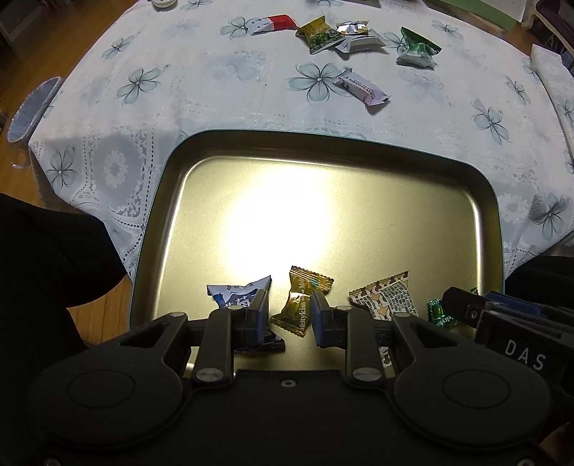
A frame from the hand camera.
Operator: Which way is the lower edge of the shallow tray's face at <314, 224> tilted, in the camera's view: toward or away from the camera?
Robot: Toward.
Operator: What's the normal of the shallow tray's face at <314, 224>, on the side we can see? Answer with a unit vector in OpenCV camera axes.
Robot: [-0.02, -0.27, -0.96]
